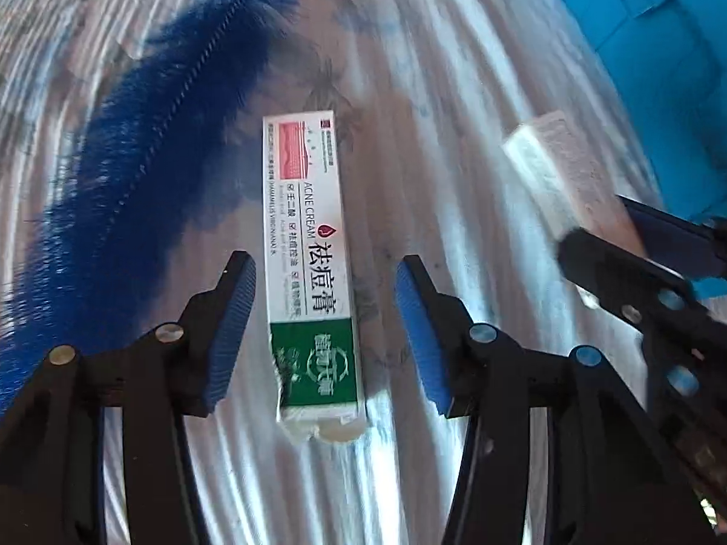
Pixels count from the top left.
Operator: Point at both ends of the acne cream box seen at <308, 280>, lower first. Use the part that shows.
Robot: <324, 445> and <295, 112>
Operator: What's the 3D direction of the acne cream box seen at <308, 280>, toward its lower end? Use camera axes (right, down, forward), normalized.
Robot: (0.12, 0.99, -0.11)
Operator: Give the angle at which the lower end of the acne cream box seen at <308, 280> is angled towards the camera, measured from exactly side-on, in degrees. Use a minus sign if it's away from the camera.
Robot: 8
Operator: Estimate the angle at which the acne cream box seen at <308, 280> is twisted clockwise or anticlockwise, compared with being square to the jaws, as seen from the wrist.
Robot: anticlockwise by 7 degrees
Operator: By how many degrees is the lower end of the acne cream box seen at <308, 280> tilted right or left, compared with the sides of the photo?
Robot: right by 5 degrees
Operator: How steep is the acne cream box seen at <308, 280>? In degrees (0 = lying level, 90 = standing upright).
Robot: 0 degrees
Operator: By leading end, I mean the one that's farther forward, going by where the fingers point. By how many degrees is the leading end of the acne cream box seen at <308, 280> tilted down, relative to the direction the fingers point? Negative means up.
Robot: -51
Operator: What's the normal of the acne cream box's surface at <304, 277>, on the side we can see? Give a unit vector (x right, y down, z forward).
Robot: (0.12, -0.13, -0.99)
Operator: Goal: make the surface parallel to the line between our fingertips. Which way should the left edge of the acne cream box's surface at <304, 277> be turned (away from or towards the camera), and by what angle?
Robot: 0 degrees
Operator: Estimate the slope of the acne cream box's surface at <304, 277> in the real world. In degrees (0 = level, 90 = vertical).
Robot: 7 degrees
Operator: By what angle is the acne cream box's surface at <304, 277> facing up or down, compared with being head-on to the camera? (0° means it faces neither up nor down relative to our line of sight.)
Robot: up by 6 degrees
